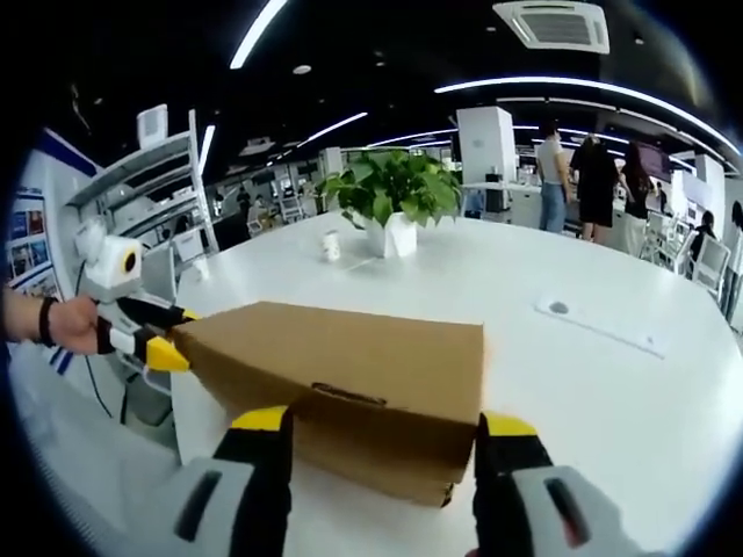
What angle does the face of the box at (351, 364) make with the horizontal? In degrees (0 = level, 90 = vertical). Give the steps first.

Normal (right, down, forward): x=-0.04, y=-0.98, z=-0.19
Up: x=-0.14, y=-0.90, z=-0.40
Result: 14°

